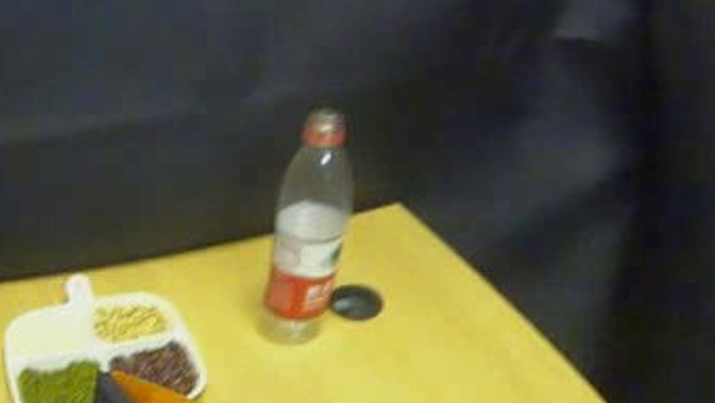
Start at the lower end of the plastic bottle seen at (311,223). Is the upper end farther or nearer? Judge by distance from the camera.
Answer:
Nearer.
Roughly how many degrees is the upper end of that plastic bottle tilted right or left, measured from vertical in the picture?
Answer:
Right by 9 degrees.
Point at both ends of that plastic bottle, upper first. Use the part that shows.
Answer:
(325,110) and (288,335)
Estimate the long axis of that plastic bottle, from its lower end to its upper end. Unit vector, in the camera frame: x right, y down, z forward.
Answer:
(0.13, -0.94, -0.32)
